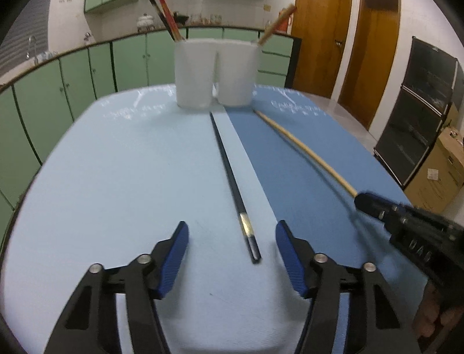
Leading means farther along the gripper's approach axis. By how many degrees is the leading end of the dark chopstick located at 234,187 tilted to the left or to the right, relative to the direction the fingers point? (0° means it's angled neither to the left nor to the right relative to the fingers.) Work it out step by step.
Ends: upper 210,112; lower 257,262
Axis, lower to upper (right, down, forward): [-0.22, -0.69, 0.69]
Fingers: [-0.01, -0.26, 0.96]
Result: 14 deg left

